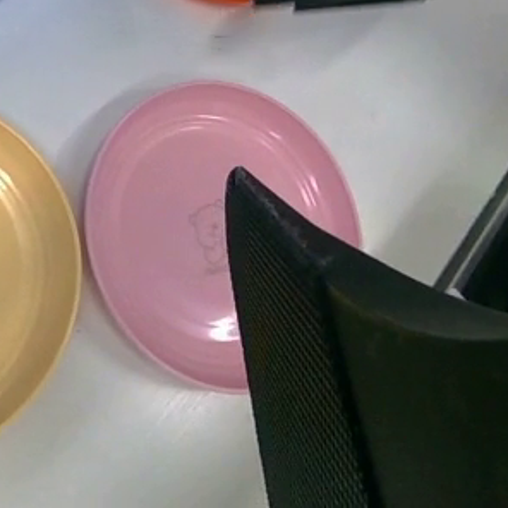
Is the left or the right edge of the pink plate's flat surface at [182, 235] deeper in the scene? right
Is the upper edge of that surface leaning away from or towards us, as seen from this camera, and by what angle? away by 11°
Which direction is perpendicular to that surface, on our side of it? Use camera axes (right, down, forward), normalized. x=0.52, y=-0.15, z=-0.84
